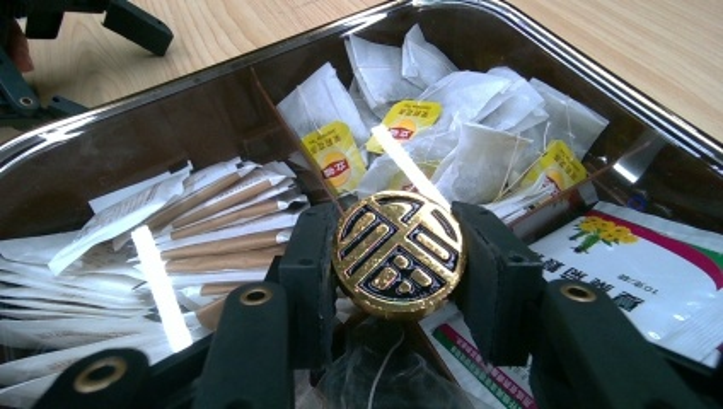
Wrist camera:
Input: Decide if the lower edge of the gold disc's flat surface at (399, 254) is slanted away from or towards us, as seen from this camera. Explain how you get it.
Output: Normal (right, down, forward): [-0.06, -0.53, -0.85]
Result: towards us
